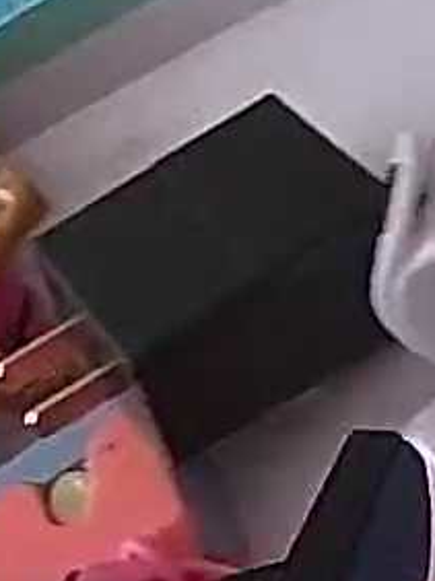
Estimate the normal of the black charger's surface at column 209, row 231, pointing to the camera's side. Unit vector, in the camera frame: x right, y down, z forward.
[-0.23, -0.66, -0.71]
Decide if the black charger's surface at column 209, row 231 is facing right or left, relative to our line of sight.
left
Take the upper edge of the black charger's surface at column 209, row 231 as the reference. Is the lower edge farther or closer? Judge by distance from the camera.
closer
